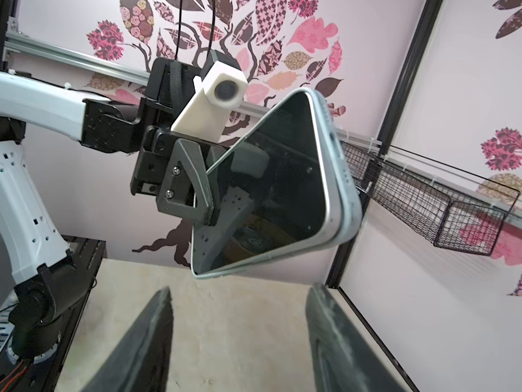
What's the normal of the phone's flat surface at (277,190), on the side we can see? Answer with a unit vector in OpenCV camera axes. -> [-0.85, -0.15, -0.51]
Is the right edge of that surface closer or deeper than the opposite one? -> Closer.
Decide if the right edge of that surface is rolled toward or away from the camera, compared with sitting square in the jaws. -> Toward.
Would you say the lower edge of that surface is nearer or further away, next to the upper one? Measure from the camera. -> Nearer.
